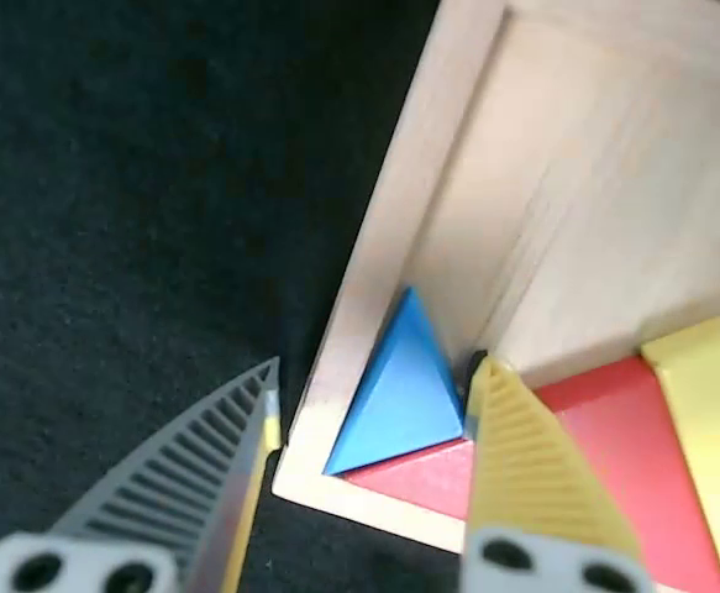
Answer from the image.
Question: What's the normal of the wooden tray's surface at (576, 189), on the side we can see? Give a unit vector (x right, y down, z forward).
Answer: x=0.00, y=0.43, z=-0.90

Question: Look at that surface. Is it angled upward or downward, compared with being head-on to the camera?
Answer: downward

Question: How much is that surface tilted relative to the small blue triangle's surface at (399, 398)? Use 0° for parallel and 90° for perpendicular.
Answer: 2 degrees

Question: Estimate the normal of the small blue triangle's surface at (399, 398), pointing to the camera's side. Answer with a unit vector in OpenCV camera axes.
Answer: x=-0.01, y=0.40, z=-0.92

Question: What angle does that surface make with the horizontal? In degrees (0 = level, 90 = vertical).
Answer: 1 degree

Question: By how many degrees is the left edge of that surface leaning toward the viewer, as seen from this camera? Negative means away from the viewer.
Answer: 3

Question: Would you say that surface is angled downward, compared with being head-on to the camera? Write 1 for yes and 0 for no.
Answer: 1

